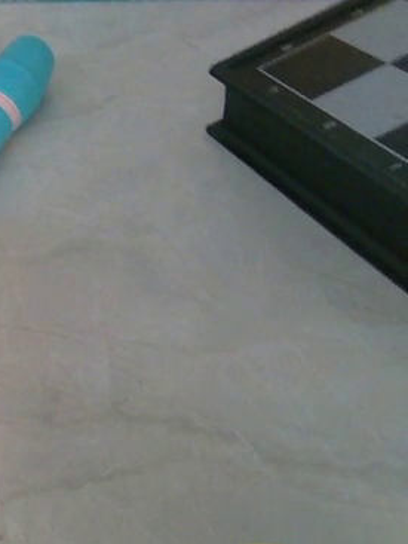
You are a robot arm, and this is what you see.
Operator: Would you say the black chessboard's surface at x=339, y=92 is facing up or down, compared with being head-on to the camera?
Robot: Up
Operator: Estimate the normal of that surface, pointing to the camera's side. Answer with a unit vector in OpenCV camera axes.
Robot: x=0.02, y=-0.65, z=-0.76
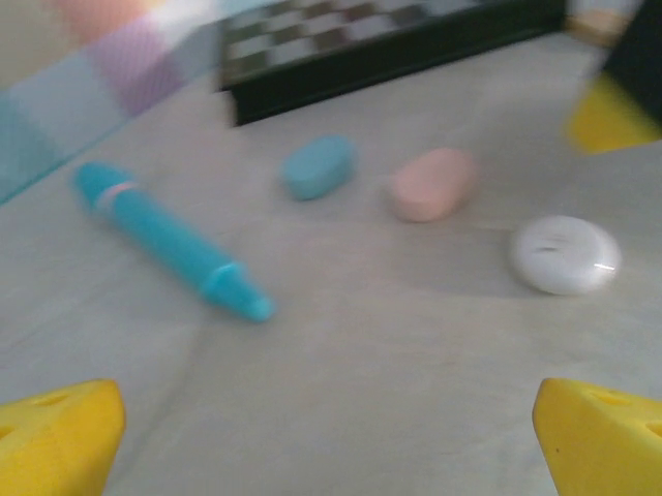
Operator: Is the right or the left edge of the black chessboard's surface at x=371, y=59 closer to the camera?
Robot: Left
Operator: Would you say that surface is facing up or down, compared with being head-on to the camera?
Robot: Down
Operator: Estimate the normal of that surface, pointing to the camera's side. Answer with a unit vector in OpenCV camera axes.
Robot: x=0.14, y=0.68, z=-0.72
